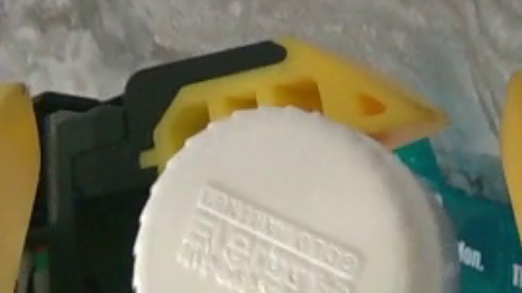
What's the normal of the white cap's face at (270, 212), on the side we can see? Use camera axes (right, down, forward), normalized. (-0.30, -0.16, -0.94)
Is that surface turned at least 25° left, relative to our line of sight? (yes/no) No
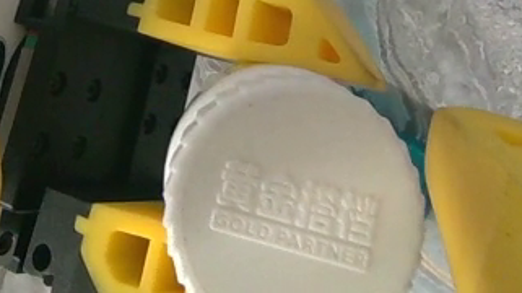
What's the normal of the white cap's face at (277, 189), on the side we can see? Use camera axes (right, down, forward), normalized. (0.00, 0.13, -0.99)
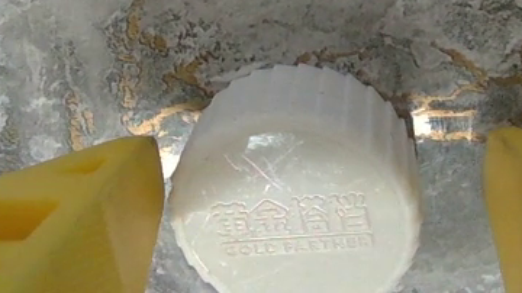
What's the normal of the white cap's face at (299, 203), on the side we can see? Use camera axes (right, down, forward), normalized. (-0.16, 0.60, -0.78)
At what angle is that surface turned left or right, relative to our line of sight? Left by 8°
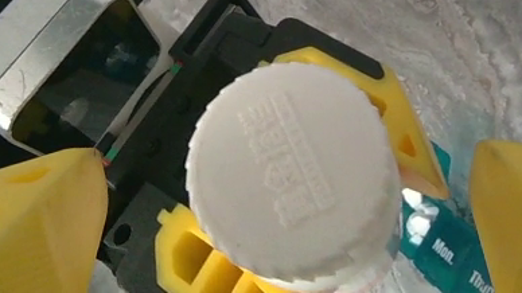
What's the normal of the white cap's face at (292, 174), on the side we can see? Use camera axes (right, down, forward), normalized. (-0.10, -0.29, -0.95)
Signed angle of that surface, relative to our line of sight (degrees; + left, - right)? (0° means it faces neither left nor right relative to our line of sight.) 3
